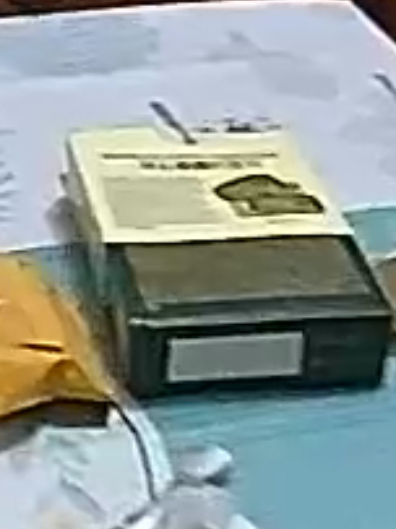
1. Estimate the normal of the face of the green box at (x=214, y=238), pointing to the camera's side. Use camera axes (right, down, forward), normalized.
x=0.09, y=-0.83, z=-0.55
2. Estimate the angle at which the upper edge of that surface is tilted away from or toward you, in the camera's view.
58° away
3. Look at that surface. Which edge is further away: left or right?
right
